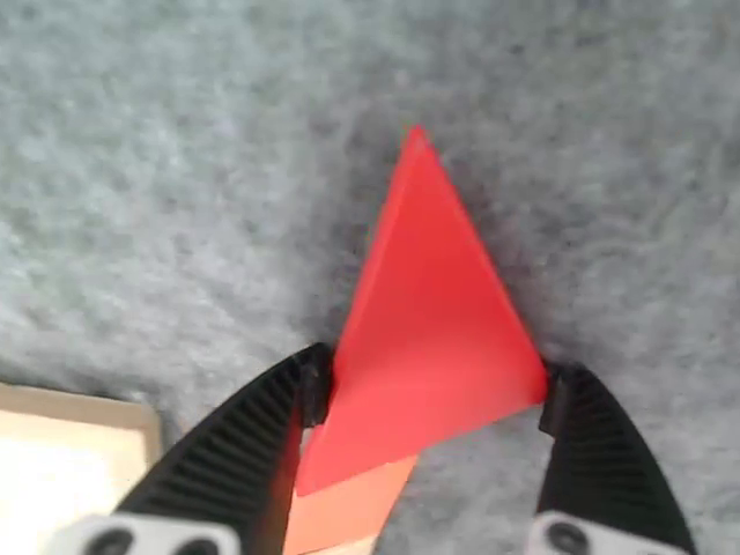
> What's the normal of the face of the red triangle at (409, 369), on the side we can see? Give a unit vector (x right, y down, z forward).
x=-0.03, y=0.49, z=-0.87
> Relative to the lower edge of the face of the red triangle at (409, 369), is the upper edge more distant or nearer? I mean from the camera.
nearer
